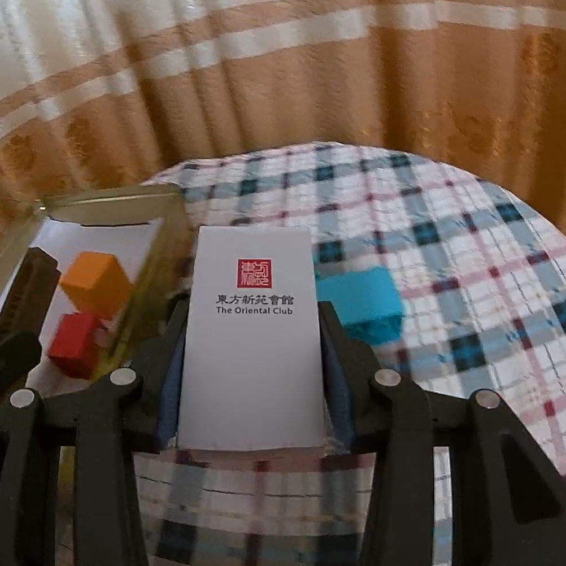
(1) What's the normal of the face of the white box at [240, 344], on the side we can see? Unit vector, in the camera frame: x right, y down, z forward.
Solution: x=0.08, y=-0.46, z=-0.89
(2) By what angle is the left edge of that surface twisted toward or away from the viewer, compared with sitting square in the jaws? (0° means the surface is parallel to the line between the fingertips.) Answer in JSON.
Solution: {"direction": "none", "degrees": 0}
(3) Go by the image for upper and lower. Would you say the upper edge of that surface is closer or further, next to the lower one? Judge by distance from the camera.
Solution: Further.
